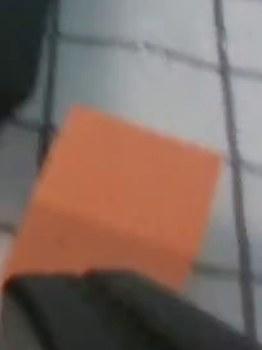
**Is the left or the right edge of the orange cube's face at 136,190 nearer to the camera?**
the left edge

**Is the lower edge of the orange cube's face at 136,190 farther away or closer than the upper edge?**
closer

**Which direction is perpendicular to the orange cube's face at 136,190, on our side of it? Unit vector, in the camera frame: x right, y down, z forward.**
x=0.28, y=-0.67, z=-0.69

